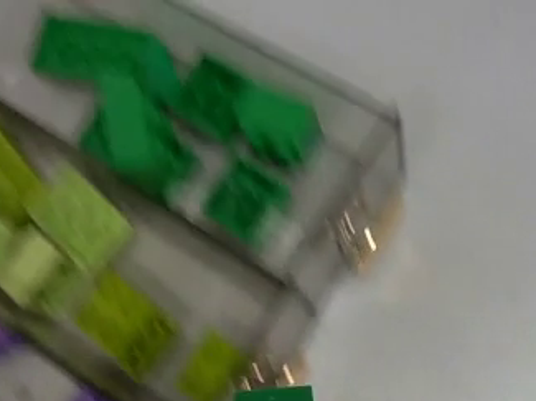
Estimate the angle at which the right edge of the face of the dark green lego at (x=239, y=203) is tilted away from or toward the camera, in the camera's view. toward by 7°
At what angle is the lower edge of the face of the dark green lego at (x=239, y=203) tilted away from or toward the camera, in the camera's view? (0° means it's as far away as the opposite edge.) toward by 15°
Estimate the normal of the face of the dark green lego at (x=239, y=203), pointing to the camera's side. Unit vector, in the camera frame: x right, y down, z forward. (-0.07, -0.26, -0.96)
